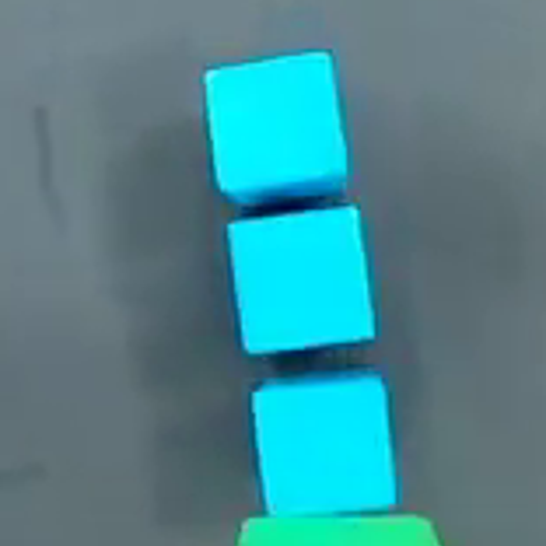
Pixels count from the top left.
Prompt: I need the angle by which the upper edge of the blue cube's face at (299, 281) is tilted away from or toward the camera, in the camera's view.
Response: 2 deg away from the camera.

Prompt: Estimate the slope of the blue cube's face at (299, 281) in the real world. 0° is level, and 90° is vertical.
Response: 1 deg.

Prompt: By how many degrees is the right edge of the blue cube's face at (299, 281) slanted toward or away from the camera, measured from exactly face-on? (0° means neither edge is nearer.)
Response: 3 deg toward the camera.

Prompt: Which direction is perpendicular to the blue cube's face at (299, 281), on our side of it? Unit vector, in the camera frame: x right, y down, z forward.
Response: (-0.09, -0.05, -0.99)

